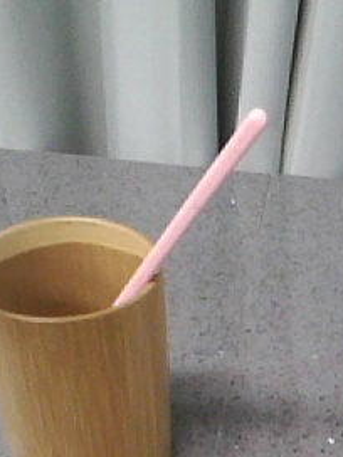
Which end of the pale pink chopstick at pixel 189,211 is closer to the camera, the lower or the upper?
Upper.
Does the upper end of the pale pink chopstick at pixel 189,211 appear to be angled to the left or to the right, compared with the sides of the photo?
Right.
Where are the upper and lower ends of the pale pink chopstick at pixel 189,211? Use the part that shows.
263,111 and 117,308
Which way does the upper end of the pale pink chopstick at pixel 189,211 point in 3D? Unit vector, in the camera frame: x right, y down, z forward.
[0.49, -0.66, -0.57]
